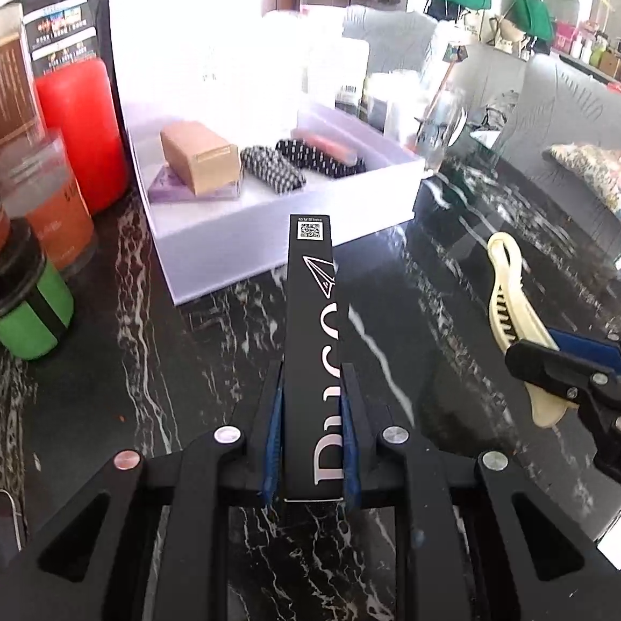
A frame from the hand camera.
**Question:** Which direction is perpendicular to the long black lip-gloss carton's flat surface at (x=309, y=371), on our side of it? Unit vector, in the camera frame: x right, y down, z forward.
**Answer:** x=0.03, y=-0.51, z=-0.86

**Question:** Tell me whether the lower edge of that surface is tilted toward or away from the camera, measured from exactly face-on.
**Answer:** toward the camera

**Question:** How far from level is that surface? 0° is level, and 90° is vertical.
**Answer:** 6°

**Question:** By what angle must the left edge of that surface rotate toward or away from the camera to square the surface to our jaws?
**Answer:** 0°

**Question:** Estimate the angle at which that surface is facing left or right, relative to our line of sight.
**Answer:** 2° right

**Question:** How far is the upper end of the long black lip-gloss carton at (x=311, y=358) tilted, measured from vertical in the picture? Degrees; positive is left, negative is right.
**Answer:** 1

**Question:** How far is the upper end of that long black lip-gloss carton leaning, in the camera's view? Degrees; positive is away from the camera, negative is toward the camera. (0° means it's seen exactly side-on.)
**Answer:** 27

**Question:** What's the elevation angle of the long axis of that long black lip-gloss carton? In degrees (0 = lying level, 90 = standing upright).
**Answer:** 6°

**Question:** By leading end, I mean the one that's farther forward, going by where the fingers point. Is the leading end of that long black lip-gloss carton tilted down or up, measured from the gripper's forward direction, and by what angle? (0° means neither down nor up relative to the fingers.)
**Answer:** 40° up

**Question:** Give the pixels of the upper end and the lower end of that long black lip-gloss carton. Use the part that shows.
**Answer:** (x=310, y=214) and (x=312, y=501)

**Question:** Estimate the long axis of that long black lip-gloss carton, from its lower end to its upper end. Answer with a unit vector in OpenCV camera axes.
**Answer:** x=-0.01, y=-0.86, z=0.51

